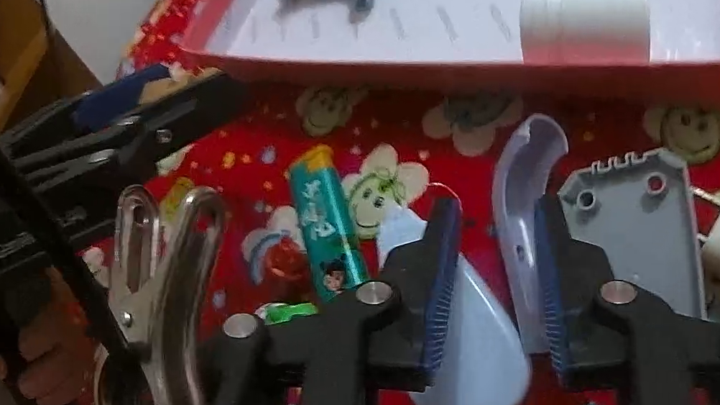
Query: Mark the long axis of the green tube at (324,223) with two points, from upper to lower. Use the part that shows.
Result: (308,146) and (345,297)
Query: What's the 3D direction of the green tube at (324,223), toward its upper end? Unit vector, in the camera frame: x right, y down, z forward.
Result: x=-0.23, y=-0.80, z=0.55
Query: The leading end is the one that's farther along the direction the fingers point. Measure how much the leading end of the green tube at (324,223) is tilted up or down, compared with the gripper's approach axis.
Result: 32° up
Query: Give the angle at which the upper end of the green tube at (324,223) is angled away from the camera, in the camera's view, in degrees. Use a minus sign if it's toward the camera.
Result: 33
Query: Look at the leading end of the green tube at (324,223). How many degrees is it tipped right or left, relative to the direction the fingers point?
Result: 29° left
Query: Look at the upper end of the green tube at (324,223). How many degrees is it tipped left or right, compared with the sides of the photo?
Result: 14° left
